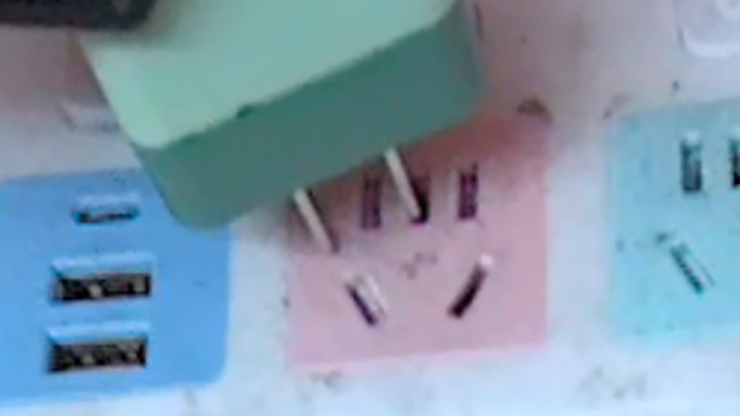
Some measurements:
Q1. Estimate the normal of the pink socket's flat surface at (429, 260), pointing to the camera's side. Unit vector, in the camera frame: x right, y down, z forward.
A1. x=-0.24, y=-0.67, z=-0.70

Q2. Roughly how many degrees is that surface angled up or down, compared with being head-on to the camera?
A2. 42 degrees up.

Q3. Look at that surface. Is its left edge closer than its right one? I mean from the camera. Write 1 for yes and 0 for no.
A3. 0

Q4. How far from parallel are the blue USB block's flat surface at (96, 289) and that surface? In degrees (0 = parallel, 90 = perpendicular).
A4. 0 degrees.

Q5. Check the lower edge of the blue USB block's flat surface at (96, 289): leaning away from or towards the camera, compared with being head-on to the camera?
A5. Towards the camera.

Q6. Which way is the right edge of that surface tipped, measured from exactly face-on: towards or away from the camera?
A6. Towards the camera.

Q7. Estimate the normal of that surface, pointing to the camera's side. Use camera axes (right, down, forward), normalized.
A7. x=-0.24, y=-0.67, z=-0.71

